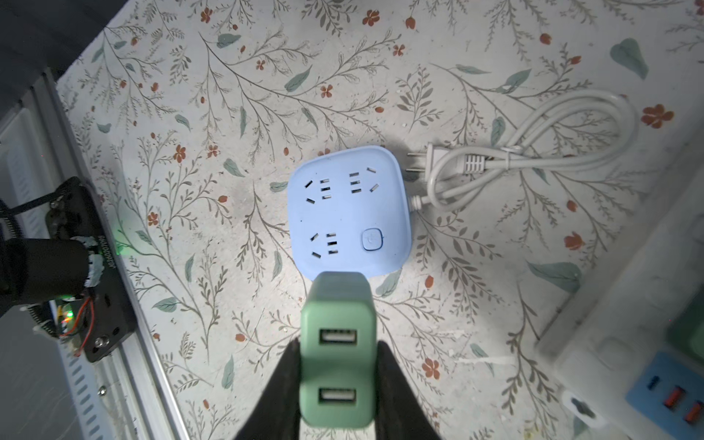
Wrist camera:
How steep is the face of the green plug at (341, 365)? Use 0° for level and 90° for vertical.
16 deg

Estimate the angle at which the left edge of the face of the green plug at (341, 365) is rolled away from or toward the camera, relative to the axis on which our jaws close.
1 deg away

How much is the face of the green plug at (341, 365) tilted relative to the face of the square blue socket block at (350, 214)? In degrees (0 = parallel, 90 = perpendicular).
16 deg

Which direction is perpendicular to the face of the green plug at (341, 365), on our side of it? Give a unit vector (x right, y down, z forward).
x=0.04, y=0.02, z=-1.00

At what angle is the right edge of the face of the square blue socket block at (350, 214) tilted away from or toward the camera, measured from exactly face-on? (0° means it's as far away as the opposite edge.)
12 deg toward

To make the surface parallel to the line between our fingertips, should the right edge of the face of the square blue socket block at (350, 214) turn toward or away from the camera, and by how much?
turn it 15 deg away from the camera

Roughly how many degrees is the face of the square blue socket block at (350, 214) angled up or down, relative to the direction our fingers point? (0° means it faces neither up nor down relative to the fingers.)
34 deg up

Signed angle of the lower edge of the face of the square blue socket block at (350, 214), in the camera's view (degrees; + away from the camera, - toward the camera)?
-7

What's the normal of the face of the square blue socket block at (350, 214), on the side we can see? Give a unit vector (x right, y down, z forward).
x=-0.21, y=-0.10, z=-0.97

